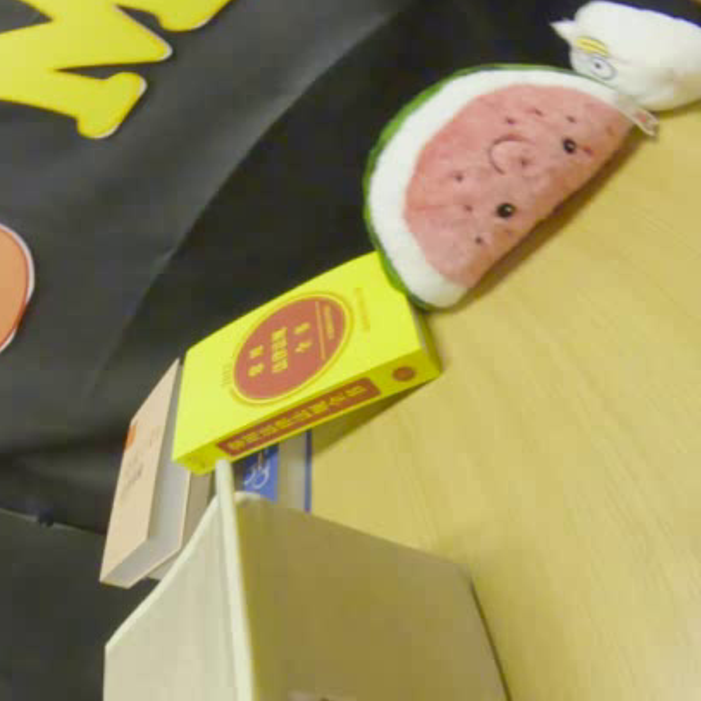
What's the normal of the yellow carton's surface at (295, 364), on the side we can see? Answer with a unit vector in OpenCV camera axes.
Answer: x=-0.52, y=-0.55, z=-0.65
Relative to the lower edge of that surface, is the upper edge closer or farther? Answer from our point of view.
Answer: Farther.
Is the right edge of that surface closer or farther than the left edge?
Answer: Closer.
